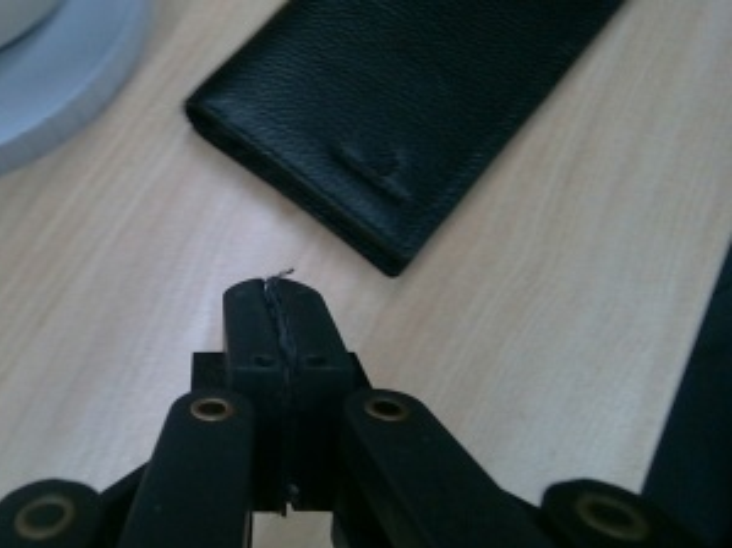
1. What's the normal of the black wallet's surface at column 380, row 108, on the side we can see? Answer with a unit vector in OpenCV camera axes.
x=0.28, y=-0.33, z=-0.90
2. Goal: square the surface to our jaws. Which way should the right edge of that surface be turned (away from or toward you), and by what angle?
Turn it 1 degree toward me.
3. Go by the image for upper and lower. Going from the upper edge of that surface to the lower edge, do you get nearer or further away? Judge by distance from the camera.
Nearer.
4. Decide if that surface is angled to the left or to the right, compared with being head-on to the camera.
To the right.
